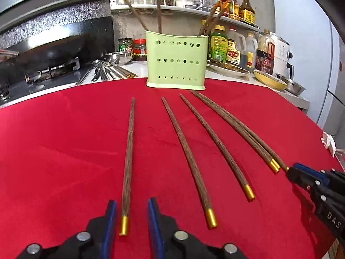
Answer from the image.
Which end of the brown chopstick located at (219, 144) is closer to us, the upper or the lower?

the lower end

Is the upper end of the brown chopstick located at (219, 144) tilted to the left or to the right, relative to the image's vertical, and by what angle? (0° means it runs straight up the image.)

35° to the left

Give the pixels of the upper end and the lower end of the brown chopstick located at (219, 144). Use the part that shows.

(179, 93) and (252, 200)

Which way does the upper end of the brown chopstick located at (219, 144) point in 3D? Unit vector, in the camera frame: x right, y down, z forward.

x=-0.26, y=-0.53, z=0.81

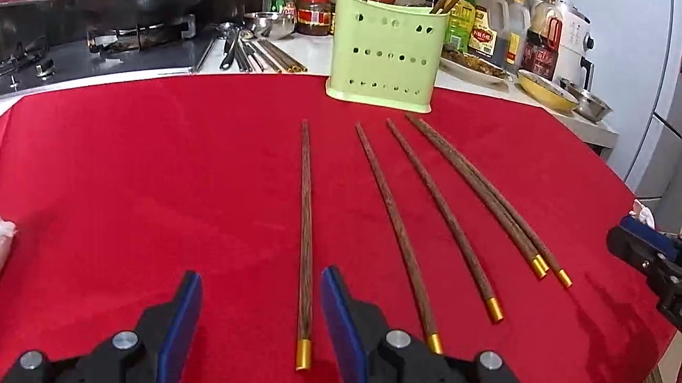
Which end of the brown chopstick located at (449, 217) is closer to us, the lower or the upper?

the lower end

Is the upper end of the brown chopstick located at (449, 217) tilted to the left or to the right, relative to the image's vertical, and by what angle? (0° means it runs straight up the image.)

29° to the left

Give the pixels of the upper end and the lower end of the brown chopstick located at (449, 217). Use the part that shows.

(386, 119) and (499, 321)

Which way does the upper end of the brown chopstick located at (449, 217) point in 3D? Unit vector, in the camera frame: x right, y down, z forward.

x=-0.19, y=-0.62, z=0.76

